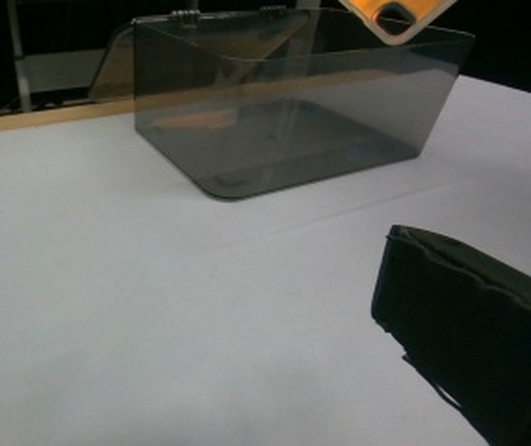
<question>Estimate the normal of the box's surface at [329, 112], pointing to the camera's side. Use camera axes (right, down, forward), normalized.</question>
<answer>x=0.59, y=0.56, z=-0.58</answer>
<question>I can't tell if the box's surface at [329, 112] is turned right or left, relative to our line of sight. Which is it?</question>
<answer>Right.</answer>
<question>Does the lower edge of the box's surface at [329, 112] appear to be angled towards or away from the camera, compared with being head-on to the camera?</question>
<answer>Away from the camera.</answer>
